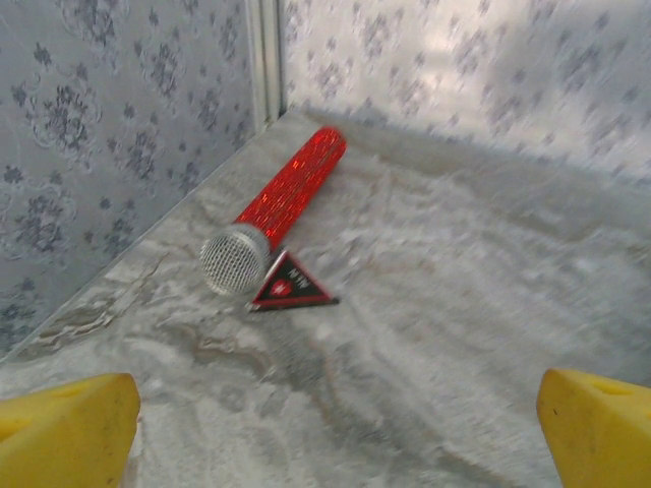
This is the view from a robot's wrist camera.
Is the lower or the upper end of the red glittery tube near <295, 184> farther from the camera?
upper
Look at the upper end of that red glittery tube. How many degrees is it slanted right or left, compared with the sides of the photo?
38° right
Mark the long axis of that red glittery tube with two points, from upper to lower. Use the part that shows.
<337, 131> and <254, 237>
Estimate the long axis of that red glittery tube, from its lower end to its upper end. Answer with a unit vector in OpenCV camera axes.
x=0.35, y=-0.62, z=0.70
